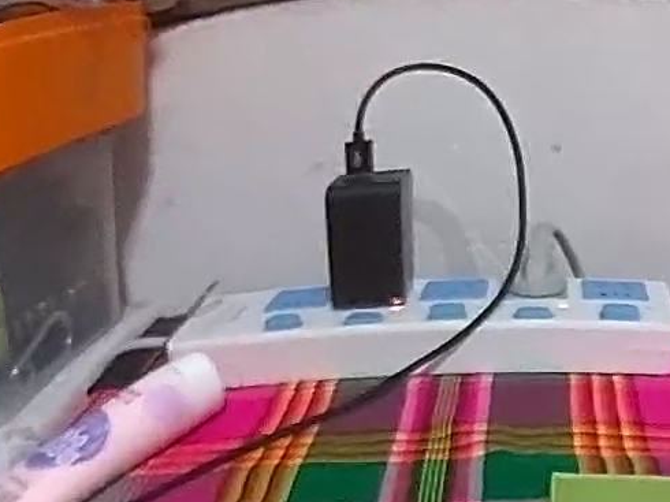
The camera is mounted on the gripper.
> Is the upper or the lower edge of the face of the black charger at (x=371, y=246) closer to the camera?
Upper
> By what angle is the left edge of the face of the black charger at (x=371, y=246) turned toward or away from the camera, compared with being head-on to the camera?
7° away
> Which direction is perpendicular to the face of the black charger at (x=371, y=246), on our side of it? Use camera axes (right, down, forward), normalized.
(-0.15, 0.29, -0.95)
